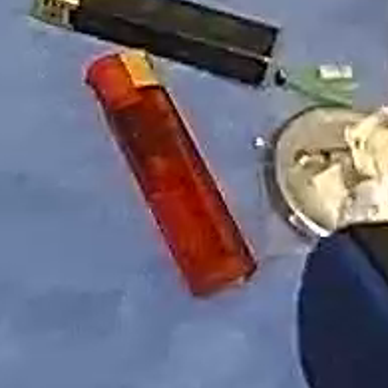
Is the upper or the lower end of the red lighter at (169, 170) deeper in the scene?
the upper end

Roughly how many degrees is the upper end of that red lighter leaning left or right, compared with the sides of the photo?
left by 27°

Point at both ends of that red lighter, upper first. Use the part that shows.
(108, 52) and (227, 288)

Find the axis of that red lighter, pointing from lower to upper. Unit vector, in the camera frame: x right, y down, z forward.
x=-0.44, y=-0.84, z=0.31

